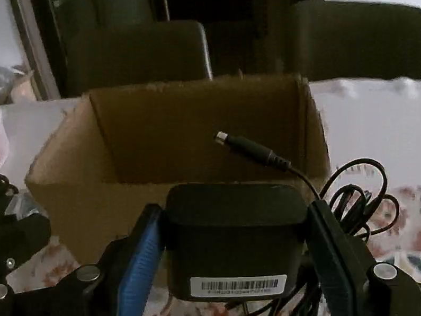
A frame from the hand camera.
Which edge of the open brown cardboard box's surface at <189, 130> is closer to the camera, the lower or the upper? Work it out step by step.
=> Normal (right, down, forward): [-0.12, 0.65, -0.75]
Result: upper
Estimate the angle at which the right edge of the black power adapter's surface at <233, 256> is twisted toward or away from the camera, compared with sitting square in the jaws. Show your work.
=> Normal (right, down, forward): [-0.03, 0.27, -0.96]
Line between the fingertips: [1.00, 0.01, -0.07]
Result: away by 2°
